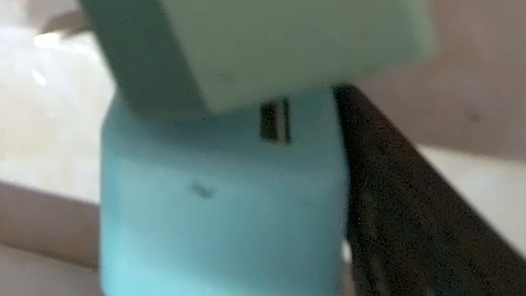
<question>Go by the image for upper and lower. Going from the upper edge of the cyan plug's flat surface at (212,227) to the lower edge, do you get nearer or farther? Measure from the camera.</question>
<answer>Farther.</answer>
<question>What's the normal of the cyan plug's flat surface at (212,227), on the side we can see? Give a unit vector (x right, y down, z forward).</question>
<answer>(0.02, 0.61, -0.80)</answer>
